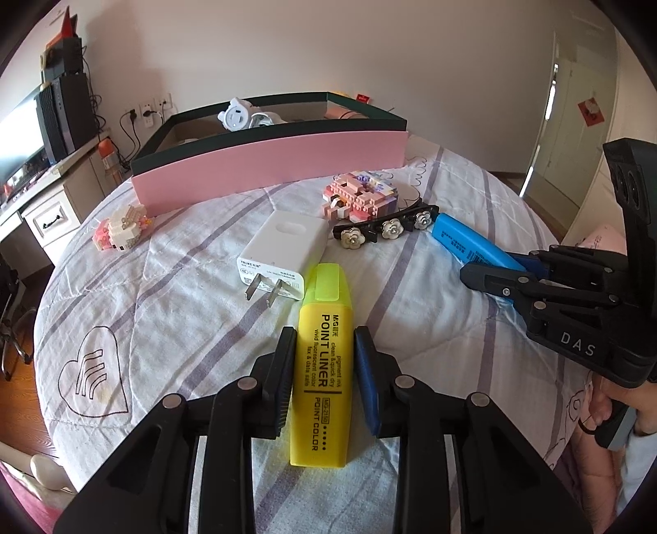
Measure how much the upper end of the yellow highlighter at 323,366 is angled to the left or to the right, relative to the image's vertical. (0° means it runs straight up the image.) right by 3°
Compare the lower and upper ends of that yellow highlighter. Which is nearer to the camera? lower
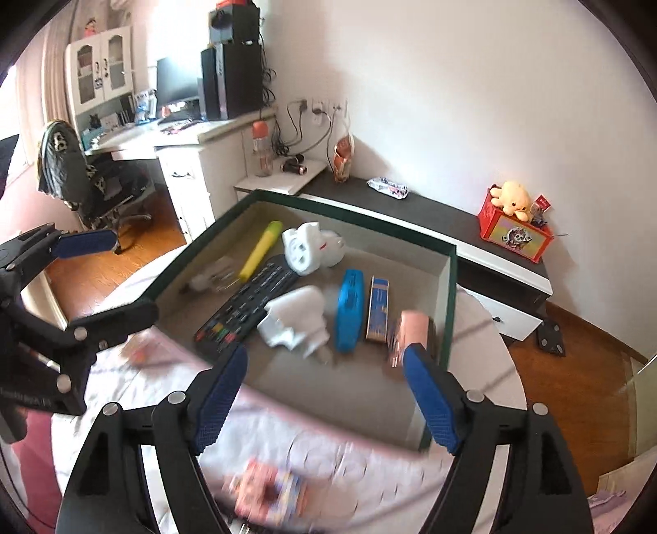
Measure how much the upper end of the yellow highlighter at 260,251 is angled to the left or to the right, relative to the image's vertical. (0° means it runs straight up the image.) right by 33°
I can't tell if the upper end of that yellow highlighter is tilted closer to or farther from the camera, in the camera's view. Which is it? farther
